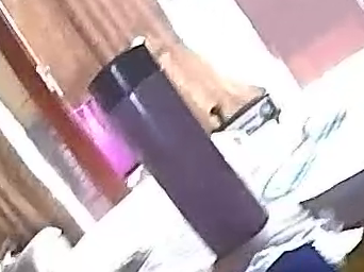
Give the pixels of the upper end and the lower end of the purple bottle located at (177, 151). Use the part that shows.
(114, 57) and (244, 243)
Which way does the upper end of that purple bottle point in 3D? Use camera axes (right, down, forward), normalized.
(-0.60, -0.80, -0.02)
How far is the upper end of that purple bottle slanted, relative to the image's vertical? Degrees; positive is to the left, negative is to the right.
35
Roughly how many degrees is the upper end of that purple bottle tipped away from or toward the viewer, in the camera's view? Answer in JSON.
{"direction": "toward", "degrees": 2}
